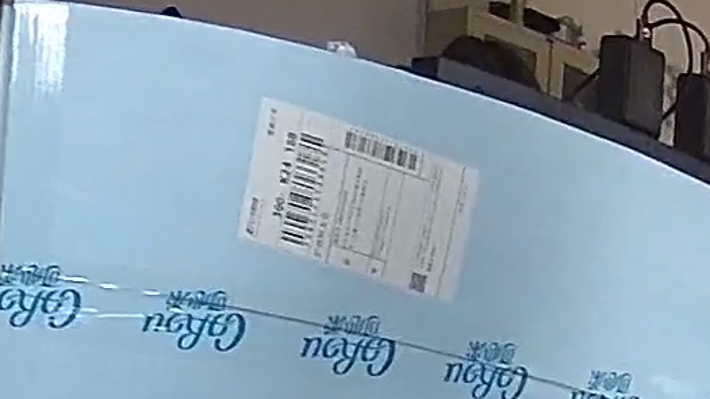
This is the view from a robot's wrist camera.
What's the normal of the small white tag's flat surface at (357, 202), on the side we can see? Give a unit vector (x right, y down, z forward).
x=0.34, y=0.07, z=-0.94
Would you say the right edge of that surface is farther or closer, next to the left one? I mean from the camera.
Farther.
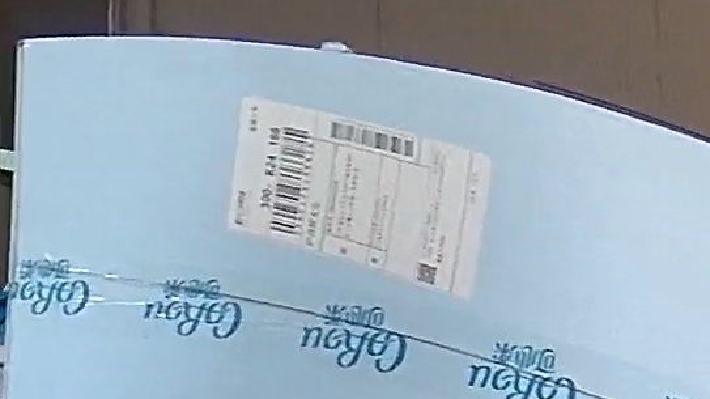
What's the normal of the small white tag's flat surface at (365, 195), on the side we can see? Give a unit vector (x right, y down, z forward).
x=-0.20, y=-0.11, z=-0.97
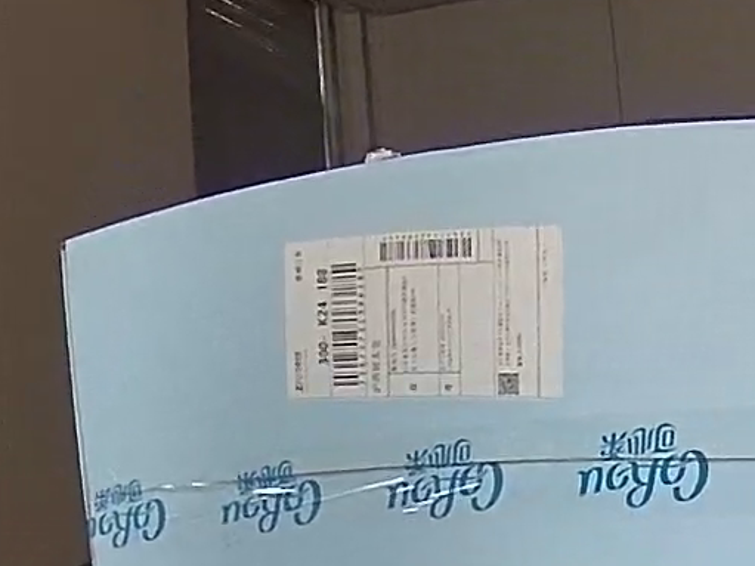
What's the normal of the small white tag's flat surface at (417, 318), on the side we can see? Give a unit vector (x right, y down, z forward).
x=-0.44, y=-0.07, z=-0.90
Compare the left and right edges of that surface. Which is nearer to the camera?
Right.
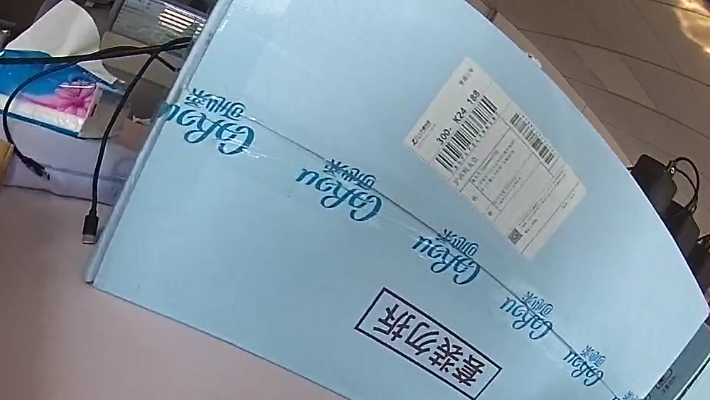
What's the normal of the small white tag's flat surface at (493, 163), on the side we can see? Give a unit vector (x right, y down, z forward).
x=0.27, y=0.29, z=-0.92
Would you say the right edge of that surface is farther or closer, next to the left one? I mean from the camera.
Farther.
